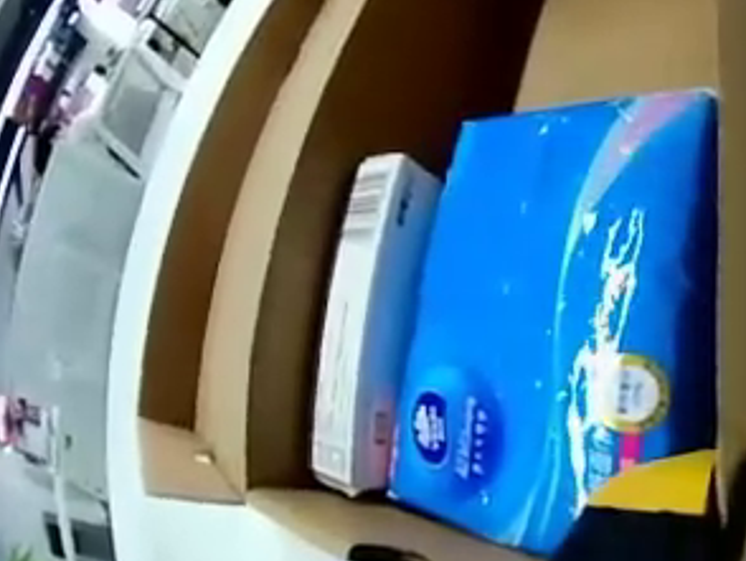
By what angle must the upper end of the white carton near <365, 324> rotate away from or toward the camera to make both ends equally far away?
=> turn it toward the camera by 7 degrees
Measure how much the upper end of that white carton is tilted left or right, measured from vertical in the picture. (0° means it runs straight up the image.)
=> right by 9 degrees
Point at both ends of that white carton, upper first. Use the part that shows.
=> <404, 156> and <350, 494>
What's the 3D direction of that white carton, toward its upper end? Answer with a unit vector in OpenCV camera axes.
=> (0.22, -0.96, 0.19)
